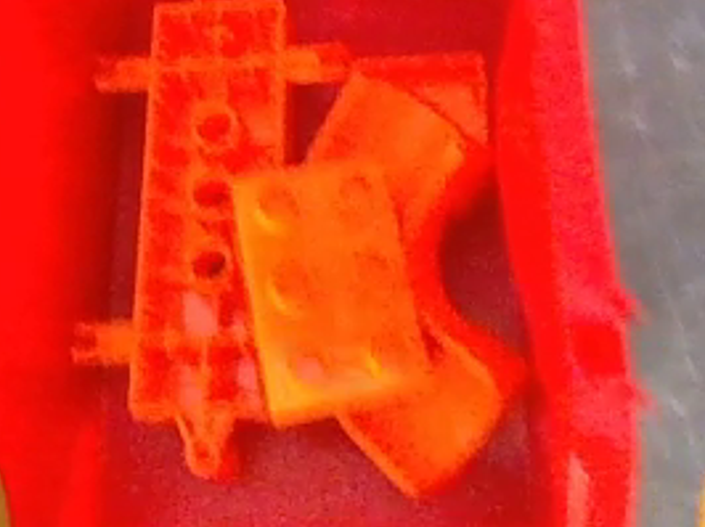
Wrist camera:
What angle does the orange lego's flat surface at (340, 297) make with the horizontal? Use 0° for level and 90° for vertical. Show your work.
Normal (right, down, forward): (0.11, -0.27, -0.96)
Up: (-0.12, -0.24, -0.96)
Result: 13°
